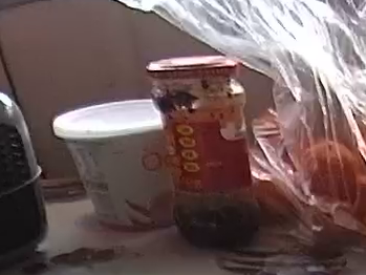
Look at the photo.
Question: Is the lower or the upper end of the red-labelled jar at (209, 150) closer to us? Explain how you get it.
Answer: Ends: upper (195, 56); lower (218, 246)
Axis, lower to upper (right, down, forward): [-0.08, -0.97, -0.24]
Result: Upper.

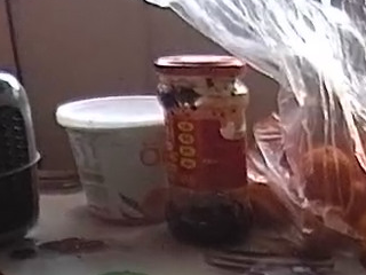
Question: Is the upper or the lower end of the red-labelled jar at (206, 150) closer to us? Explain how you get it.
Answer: Ends: upper (201, 55); lower (208, 246)
Axis, lower to upper (right, down, forward): [-0.02, -0.98, -0.20]
Result: Upper.

